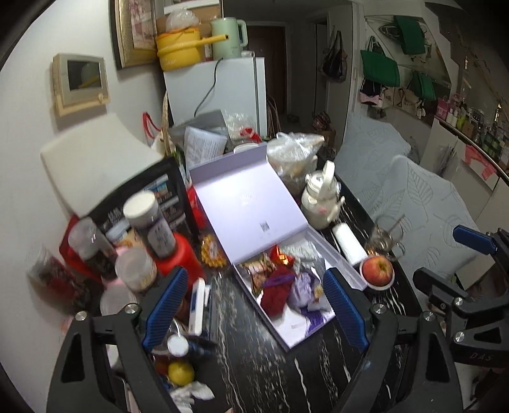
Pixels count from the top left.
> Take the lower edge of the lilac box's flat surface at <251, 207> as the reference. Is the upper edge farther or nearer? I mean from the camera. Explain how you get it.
Normal (right, down, forward): [0.17, -0.42, -0.89]
Result: farther
